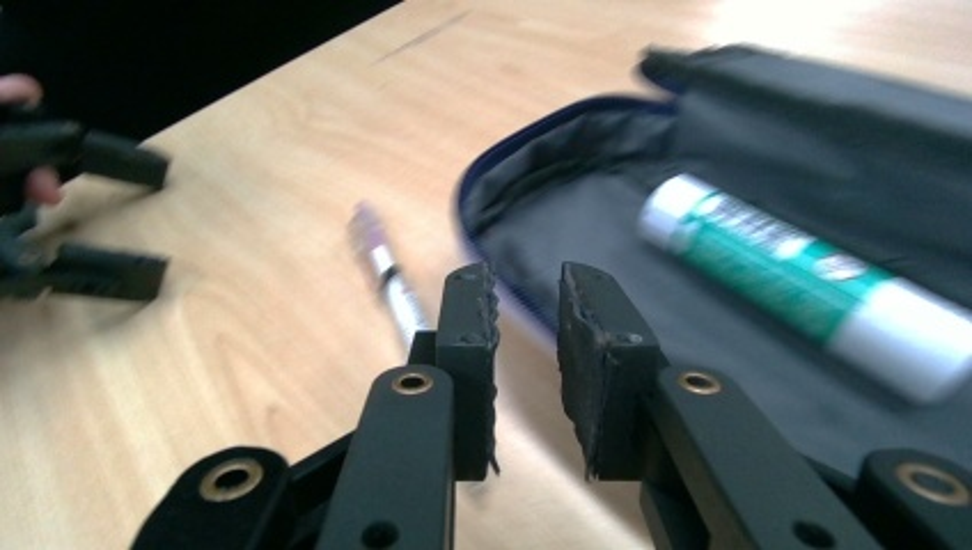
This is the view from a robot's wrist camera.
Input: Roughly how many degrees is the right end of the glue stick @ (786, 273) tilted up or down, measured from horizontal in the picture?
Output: Down by 30°.
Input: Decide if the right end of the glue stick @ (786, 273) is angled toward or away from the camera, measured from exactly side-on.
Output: Toward.
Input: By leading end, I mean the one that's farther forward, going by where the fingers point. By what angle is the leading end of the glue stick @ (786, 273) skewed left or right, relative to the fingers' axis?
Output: Left by 40°.
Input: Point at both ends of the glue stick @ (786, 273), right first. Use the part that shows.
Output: (968, 376) and (650, 195)
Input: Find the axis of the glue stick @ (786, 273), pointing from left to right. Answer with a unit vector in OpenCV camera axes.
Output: [0.61, 0.55, -0.58]
